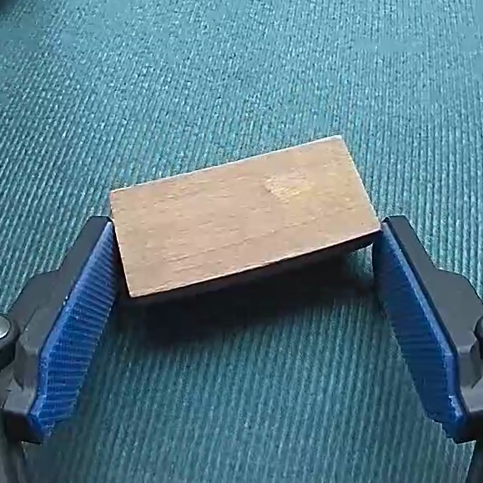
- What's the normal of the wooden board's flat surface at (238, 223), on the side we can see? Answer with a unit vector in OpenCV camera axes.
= [-0.04, -0.29, -0.96]
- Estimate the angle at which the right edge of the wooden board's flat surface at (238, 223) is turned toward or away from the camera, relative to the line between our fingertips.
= toward the camera by 1 degree
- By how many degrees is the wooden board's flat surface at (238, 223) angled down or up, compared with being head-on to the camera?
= up by 19 degrees
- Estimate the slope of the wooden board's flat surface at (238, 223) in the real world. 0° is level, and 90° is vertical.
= 2 degrees
